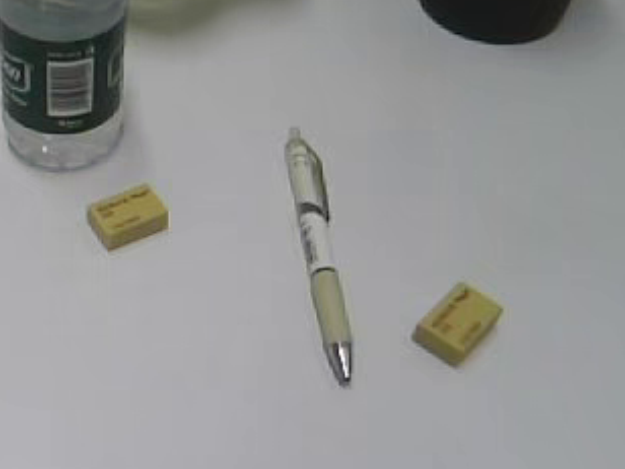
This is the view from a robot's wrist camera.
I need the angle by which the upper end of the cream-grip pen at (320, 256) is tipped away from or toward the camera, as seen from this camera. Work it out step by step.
Ends: upper (296, 127); lower (344, 385)
Axis, lower to upper (right, down, forward): (-0.14, -0.74, 0.66)
Result: away by 41°

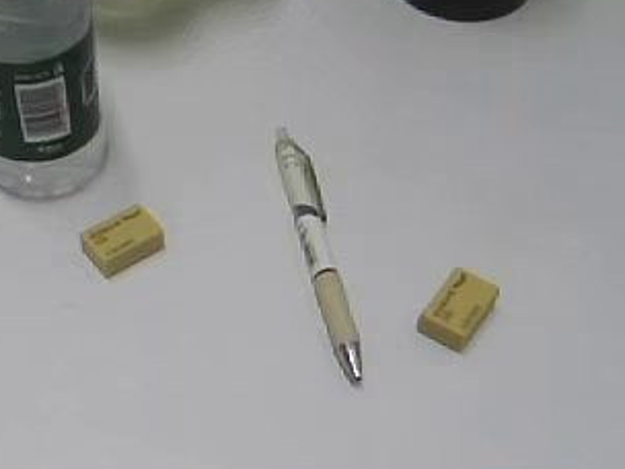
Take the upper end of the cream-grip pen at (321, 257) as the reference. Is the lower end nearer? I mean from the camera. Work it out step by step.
Ends: lower (356, 384); upper (285, 127)
Axis, upper to lower (right, down, forward): (0.21, 0.72, -0.66)
Result: yes

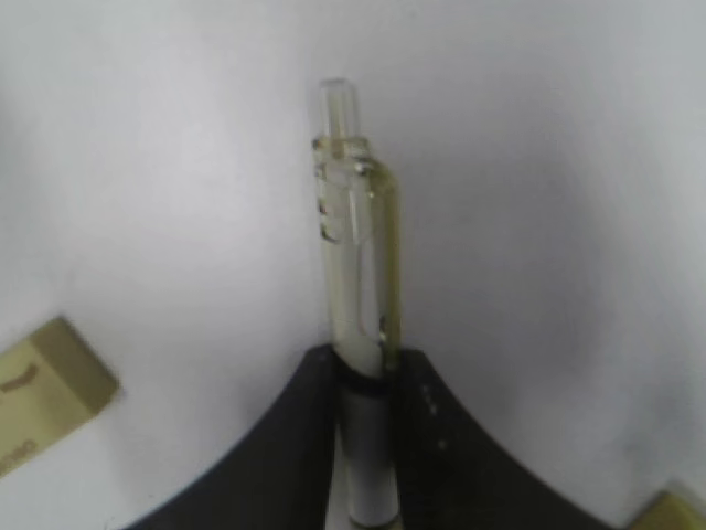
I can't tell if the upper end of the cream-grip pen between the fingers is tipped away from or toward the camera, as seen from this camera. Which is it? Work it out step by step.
Ends: upper (344, 78); lower (376, 526)
Axis, lower to upper (right, down, forward): (-0.07, -0.96, -0.28)
Result: toward

